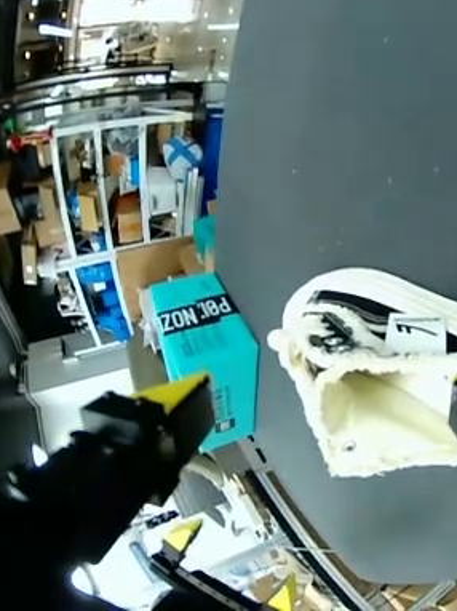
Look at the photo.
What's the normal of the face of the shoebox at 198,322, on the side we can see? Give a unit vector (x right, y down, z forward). (0.01, -0.73, -0.69)
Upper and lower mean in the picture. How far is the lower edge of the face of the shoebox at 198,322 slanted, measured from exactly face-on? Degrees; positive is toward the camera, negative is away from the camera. 44
